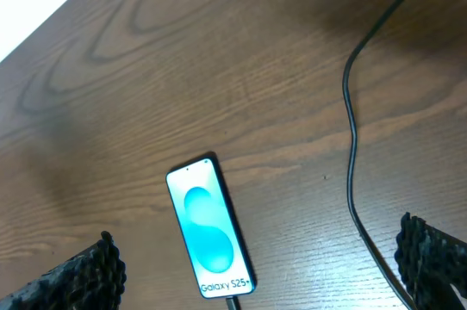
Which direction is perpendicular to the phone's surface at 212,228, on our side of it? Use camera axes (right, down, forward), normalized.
(-0.46, 0.04, -0.89)
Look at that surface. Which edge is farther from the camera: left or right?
the left edge
